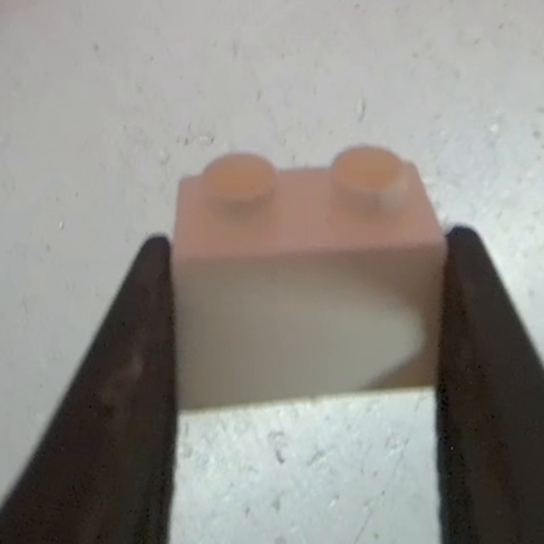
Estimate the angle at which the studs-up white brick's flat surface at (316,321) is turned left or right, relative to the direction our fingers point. 3 degrees right
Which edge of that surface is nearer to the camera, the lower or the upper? upper
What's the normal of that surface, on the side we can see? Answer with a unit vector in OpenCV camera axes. [0.06, 0.64, -0.77]
